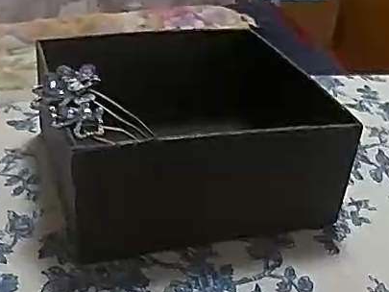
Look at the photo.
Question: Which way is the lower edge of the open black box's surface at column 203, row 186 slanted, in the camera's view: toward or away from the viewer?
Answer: away from the viewer

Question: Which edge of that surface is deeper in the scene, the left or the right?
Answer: the right edge

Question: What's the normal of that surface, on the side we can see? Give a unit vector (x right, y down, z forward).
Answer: (0.33, 0.50, -0.80)

